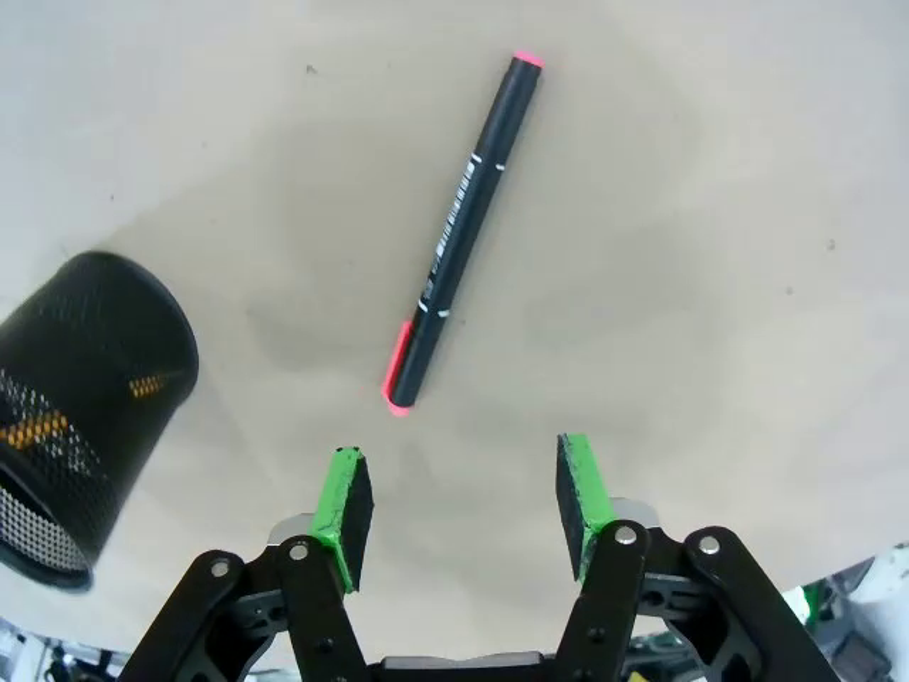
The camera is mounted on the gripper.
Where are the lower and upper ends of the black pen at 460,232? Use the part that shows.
393,412 and 530,54

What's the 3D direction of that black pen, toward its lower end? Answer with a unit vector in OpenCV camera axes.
x=-0.33, y=0.80, z=0.50

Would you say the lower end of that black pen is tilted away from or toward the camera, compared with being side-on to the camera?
away

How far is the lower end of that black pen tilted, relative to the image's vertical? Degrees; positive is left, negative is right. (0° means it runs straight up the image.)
21

